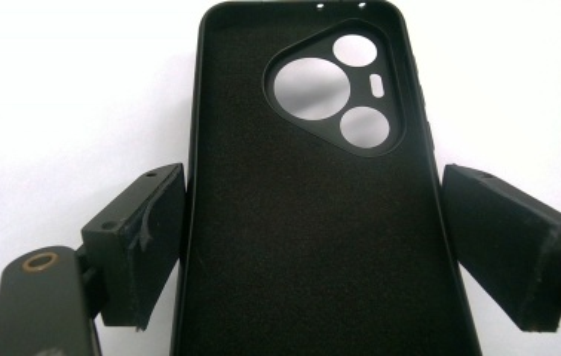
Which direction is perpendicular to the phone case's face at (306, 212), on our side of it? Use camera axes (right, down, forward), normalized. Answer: x=0.00, y=-0.39, z=-0.92
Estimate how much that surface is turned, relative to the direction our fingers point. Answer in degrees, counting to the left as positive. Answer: 1
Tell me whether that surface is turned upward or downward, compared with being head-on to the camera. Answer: Upward.
